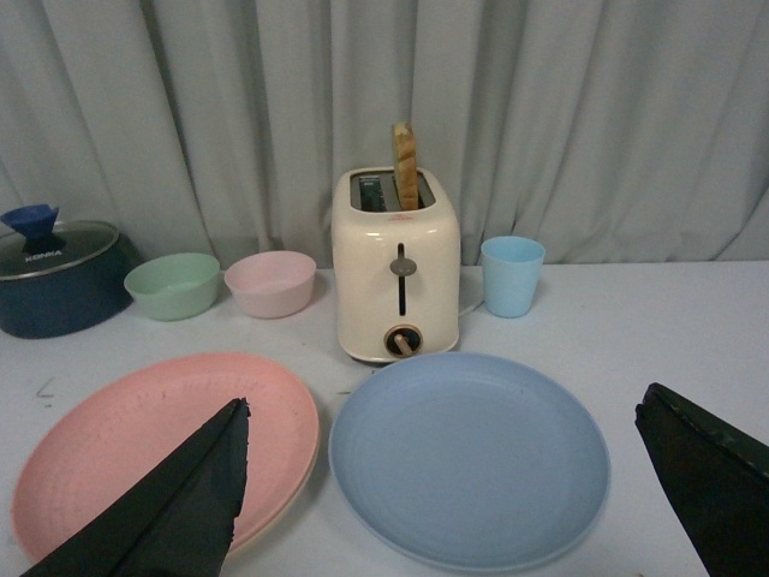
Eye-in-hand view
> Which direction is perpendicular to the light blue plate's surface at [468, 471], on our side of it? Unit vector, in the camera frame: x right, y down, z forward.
(-0.04, -0.87, -0.49)
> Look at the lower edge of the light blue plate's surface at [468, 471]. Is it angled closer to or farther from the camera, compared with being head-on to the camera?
Closer
